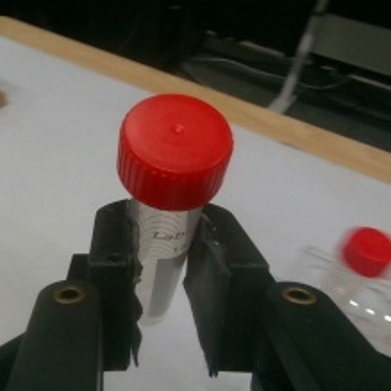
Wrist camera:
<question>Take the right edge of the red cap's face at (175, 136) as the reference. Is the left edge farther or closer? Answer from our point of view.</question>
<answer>closer</answer>
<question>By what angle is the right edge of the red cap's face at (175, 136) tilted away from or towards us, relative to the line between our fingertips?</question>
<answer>away by 1 degree</answer>
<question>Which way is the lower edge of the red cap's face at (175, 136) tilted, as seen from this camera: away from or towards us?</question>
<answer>towards</answer>
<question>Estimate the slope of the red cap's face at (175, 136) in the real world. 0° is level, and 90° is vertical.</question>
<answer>13 degrees</answer>
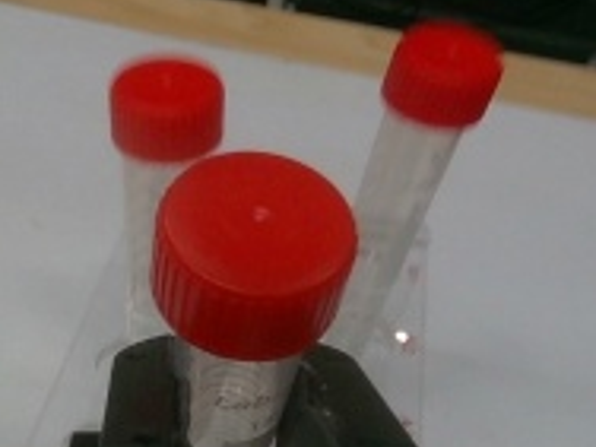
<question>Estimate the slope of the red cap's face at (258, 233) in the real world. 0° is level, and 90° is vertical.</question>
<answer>13 degrees</answer>
